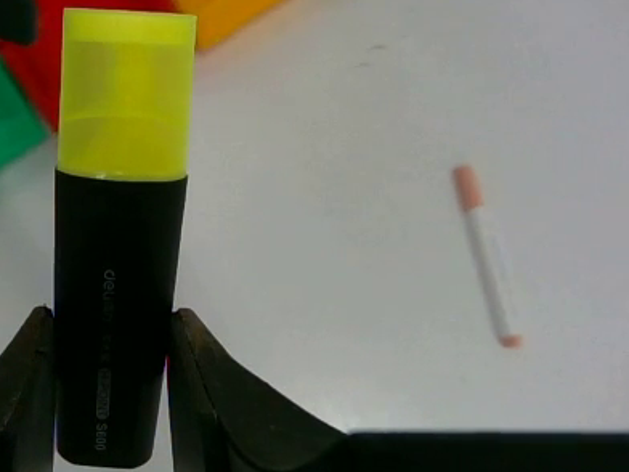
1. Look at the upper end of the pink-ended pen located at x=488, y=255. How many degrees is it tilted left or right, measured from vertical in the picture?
Left by 16 deg.
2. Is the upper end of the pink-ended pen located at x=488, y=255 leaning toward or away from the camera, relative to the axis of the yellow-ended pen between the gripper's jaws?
Away.
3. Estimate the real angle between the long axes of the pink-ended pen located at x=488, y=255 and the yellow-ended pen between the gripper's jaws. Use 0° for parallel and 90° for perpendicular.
34 deg.
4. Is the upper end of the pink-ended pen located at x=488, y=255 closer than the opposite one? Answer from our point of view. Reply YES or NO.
NO
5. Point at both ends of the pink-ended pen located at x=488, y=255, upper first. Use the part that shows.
x=463, y=166 and x=515, y=347
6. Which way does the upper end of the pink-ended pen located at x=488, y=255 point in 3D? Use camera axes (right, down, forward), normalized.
(-0.19, -0.96, 0.22)
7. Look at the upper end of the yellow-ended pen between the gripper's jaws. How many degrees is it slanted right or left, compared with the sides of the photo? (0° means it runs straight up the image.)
Right by 3 deg.
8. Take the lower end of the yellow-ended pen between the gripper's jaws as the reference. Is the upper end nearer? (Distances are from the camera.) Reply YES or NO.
YES
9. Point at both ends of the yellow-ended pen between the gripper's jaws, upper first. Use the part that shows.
x=131, y=11 and x=104, y=466
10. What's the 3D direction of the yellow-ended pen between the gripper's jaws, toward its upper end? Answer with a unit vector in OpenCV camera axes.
(0.14, -0.95, -0.27)
